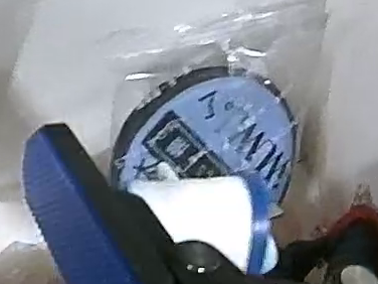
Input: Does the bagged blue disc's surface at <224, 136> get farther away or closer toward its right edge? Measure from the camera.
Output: Farther away
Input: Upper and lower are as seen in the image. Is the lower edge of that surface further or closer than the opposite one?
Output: Further
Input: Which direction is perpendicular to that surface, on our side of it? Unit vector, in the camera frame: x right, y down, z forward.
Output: x=0.39, y=0.35, z=-0.85
